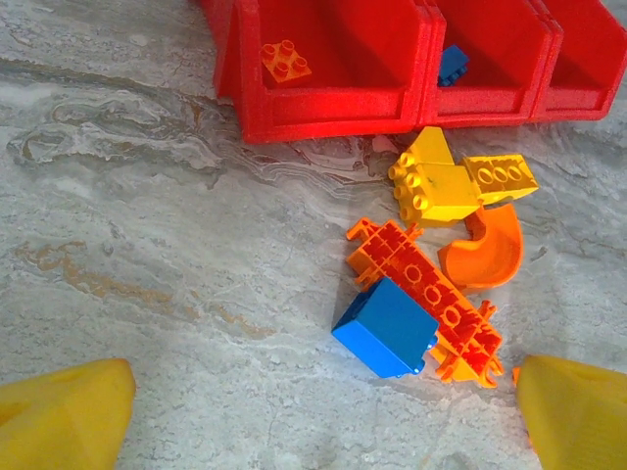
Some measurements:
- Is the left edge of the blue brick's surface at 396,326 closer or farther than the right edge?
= Closer.
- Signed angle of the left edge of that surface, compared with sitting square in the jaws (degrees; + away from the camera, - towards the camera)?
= -21
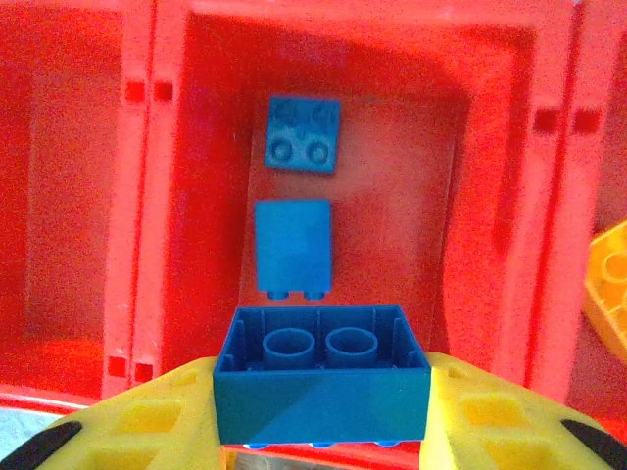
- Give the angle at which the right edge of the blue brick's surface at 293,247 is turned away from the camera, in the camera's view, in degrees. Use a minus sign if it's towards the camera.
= -9
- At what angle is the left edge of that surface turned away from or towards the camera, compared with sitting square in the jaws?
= 6 degrees away from the camera.
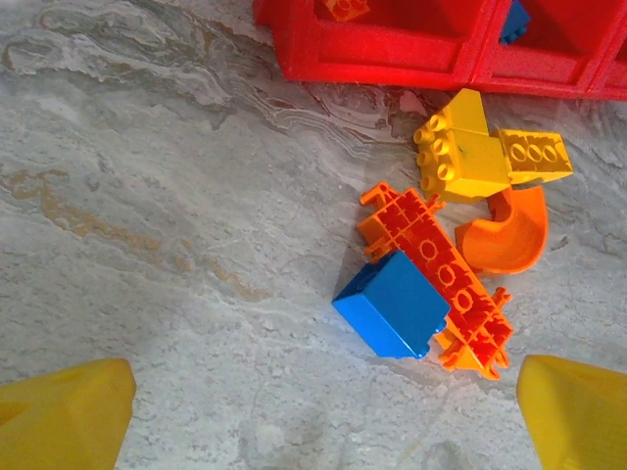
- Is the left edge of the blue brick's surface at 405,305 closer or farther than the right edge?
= Closer.
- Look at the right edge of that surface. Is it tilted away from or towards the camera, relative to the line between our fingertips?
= Away from the camera.
